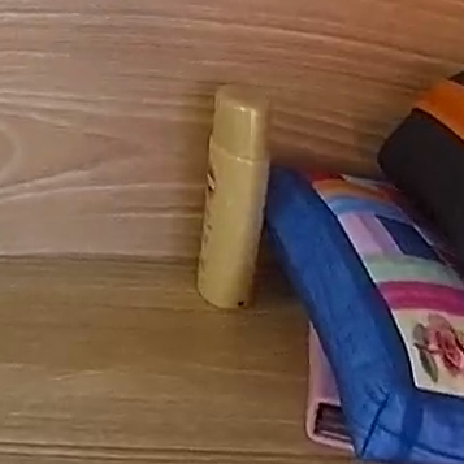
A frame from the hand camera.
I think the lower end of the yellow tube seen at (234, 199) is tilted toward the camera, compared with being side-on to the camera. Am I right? no
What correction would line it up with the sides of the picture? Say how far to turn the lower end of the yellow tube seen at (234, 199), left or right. turn it right by 5°
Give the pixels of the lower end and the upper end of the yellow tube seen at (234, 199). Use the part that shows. (222, 309) and (241, 90)
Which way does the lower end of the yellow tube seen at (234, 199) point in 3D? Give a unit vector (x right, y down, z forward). [-0.12, 0.92, 0.37]
